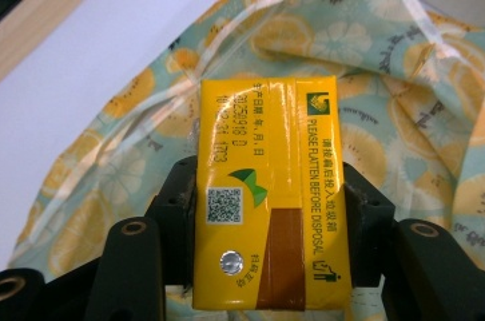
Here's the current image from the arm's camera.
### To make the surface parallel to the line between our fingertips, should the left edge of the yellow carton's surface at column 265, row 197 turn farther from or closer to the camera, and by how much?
turn it closer to the camera by 2°

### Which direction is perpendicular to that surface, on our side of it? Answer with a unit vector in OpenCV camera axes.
(-0.01, -0.23, -0.97)

